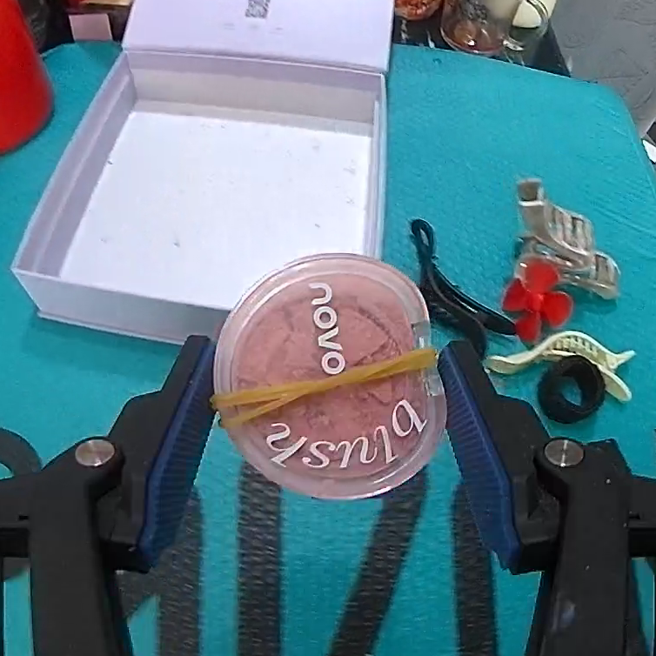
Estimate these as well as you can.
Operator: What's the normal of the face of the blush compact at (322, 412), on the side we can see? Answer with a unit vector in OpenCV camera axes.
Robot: (0.19, -0.23, -0.95)
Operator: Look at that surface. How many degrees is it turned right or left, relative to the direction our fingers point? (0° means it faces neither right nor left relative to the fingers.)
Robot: Right by 13 degrees
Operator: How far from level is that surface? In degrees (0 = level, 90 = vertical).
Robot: 13 degrees
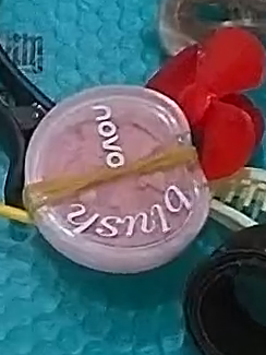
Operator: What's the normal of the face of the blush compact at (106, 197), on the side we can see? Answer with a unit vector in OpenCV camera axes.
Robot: (0.16, -0.37, -0.92)
